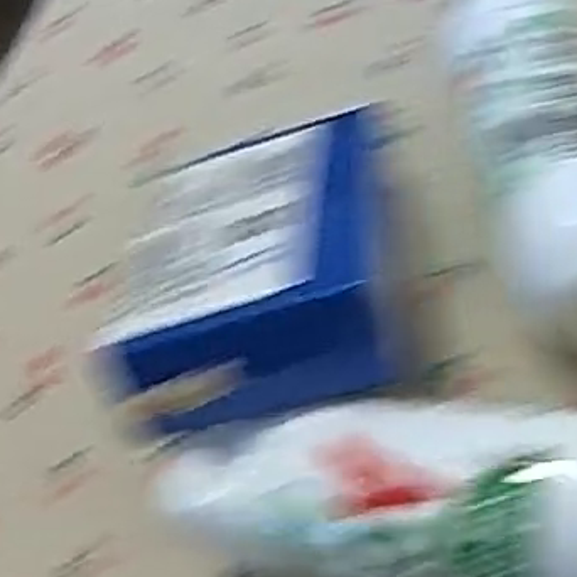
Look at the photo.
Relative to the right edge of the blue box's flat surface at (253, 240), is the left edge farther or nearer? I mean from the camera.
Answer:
Farther
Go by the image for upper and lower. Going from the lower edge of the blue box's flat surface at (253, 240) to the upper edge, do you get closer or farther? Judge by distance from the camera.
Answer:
Farther
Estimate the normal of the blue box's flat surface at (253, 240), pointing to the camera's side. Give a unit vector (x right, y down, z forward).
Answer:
x=-0.32, y=-0.81, z=-0.48
